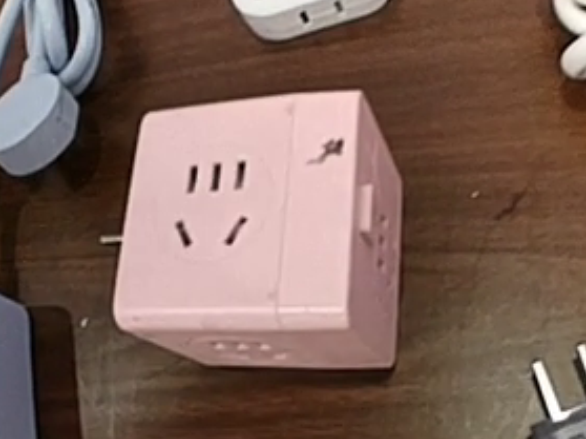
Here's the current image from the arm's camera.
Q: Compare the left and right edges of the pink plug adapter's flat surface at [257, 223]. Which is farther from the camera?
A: left
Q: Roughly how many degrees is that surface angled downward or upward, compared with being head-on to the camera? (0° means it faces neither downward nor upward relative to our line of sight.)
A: 21° up
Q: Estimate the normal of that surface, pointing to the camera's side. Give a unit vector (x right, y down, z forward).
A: [-0.31, -0.35, -0.88]
